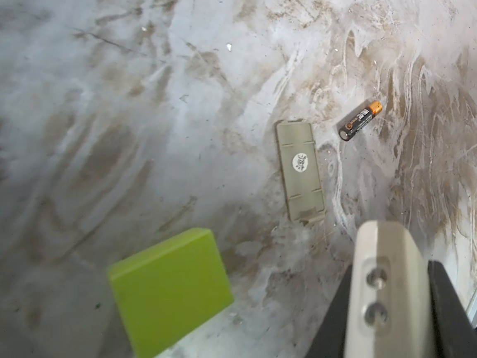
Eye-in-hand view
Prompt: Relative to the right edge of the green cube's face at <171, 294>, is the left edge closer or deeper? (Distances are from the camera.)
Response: closer

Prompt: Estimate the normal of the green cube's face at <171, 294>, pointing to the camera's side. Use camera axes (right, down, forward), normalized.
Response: (0.29, -0.08, -0.95)

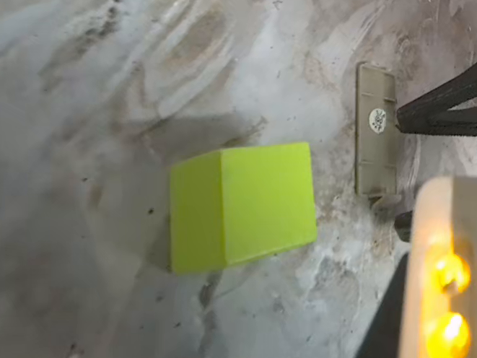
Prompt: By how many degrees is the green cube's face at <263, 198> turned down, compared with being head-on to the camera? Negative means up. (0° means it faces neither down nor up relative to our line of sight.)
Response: -6

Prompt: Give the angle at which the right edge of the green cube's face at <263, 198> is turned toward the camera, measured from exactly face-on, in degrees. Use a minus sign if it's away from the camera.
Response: -32

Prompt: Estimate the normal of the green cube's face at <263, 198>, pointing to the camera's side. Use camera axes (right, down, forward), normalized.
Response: (0.50, -0.12, -0.86)

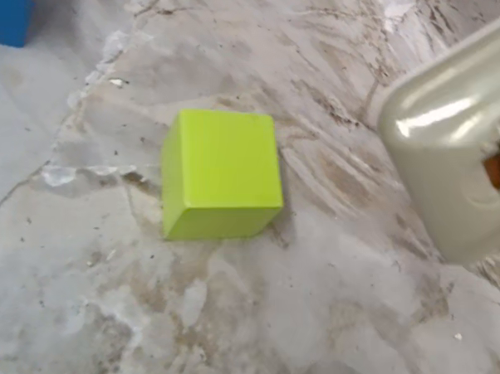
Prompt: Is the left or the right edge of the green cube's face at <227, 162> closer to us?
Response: the left edge

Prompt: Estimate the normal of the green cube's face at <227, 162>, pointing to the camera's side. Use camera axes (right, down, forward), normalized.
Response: (0.32, -0.35, -0.88)

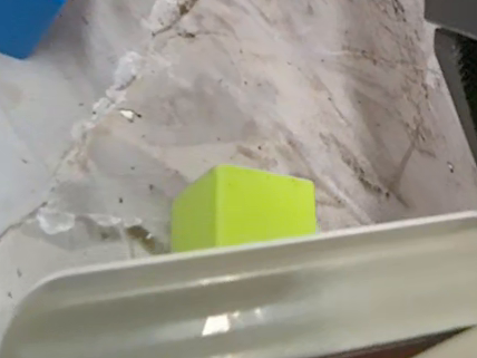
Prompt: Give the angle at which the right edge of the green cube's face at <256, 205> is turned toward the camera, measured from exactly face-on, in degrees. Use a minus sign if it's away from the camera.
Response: -30

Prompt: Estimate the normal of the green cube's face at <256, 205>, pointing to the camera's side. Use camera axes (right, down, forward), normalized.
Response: (0.46, -0.34, -0.82)

